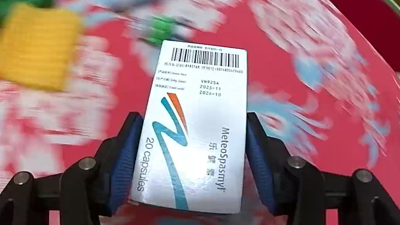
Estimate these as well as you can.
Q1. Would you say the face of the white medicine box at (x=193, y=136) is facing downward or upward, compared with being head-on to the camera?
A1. up

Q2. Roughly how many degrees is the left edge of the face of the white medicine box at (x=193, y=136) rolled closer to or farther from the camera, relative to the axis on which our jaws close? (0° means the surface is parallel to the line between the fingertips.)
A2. closer by 1 deg

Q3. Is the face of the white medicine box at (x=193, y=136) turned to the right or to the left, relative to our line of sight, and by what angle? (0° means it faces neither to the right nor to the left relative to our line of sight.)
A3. right by 2 deg

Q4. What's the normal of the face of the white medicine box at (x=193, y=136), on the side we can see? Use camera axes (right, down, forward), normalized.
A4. (0.05, -0.34, -0.94)

